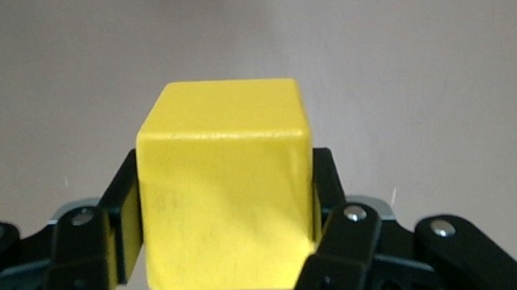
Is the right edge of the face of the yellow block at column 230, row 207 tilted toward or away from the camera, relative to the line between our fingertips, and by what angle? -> 3 deg toward
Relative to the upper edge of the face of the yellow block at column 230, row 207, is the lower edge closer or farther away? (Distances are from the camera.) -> Farther away
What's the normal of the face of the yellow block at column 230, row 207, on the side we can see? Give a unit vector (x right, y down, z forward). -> [-0.04, 0.36, -0.93]
